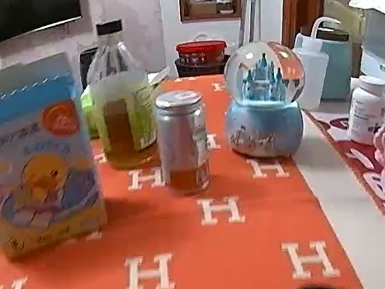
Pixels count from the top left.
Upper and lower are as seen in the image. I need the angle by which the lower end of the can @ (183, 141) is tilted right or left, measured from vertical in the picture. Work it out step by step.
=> Ends: lower (188, 192); upper (178, 90)
Result: 6 degrees right
